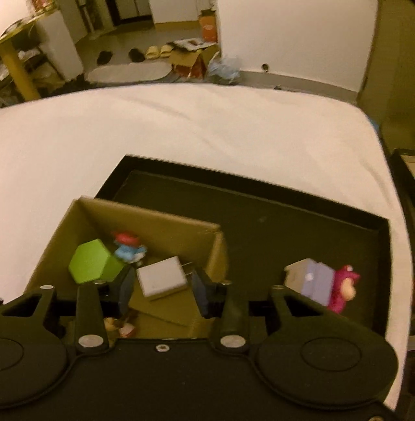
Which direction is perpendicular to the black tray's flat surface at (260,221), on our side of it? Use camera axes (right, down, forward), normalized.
[-0.04, -0.51, -0.86]
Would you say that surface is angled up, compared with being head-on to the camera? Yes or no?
Yes
